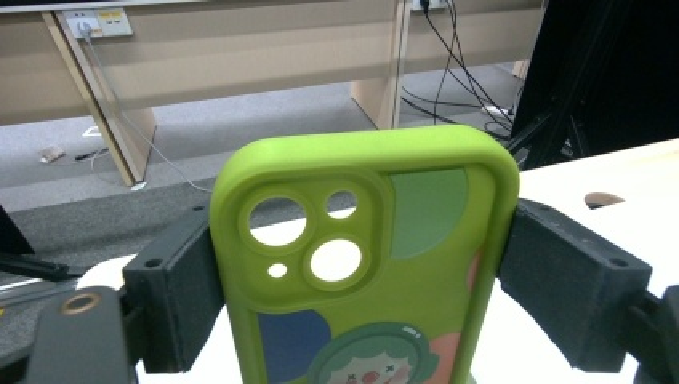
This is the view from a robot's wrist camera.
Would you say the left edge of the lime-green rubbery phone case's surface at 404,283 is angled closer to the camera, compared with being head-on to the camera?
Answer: Yep.
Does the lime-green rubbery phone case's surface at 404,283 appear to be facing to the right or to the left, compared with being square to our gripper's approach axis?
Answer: Right.
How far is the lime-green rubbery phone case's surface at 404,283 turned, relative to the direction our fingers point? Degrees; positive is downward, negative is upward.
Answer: 7
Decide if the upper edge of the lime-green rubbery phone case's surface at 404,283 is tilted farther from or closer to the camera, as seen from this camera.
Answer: Closer.
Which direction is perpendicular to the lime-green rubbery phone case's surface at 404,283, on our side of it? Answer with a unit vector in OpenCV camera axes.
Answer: x=0.16, y=0.40, z=-0.90
